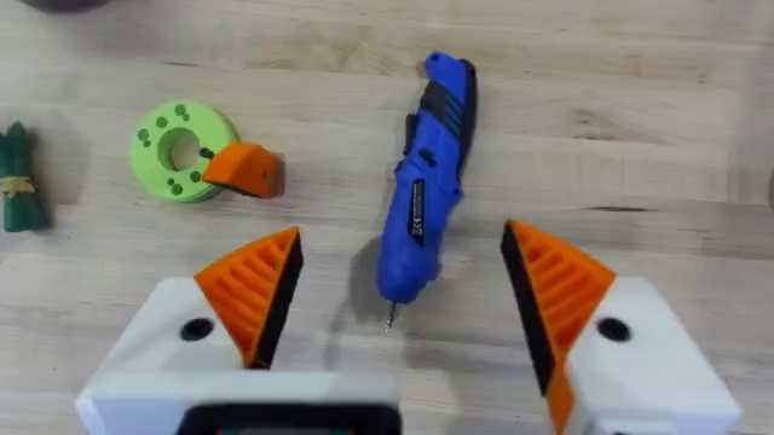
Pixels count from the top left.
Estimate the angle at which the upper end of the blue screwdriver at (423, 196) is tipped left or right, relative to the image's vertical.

Right by 15 deg

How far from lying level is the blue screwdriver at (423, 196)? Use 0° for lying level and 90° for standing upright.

3 deg

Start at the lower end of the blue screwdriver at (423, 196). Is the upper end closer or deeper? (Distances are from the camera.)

Deeper

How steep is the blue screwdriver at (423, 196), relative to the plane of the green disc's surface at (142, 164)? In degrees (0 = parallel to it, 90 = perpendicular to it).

3 deg

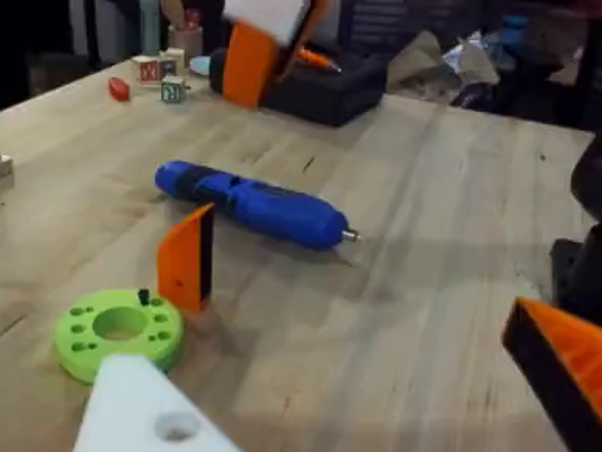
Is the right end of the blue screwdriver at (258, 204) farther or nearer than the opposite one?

Nearer

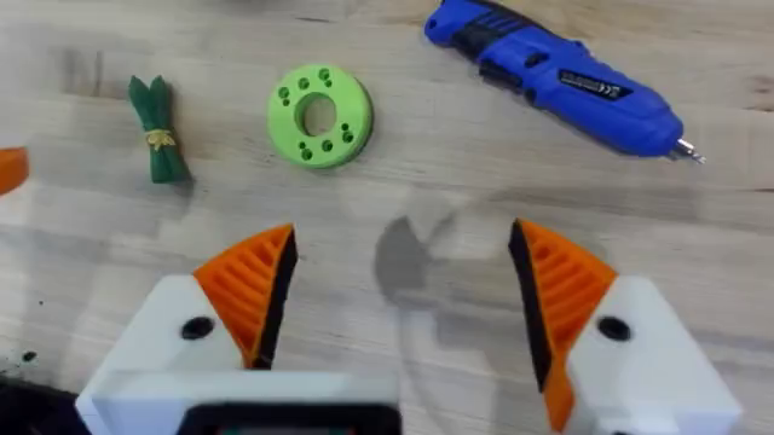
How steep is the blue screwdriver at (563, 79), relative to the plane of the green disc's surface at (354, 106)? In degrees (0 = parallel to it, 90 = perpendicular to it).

2 deg

